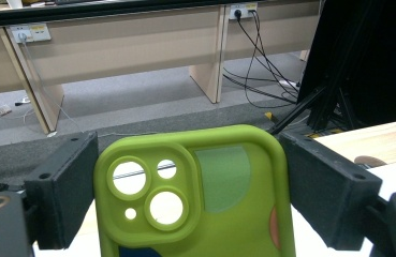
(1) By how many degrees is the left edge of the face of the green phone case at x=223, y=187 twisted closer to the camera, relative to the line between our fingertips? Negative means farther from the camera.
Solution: 0
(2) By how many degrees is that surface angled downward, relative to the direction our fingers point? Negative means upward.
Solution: -15
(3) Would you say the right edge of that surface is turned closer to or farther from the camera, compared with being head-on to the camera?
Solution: Farther
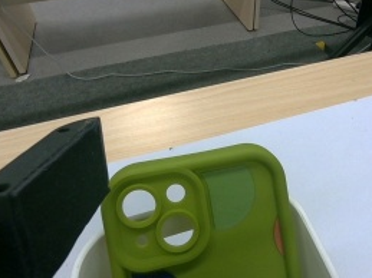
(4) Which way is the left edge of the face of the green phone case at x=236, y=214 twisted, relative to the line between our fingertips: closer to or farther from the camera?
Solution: Closer
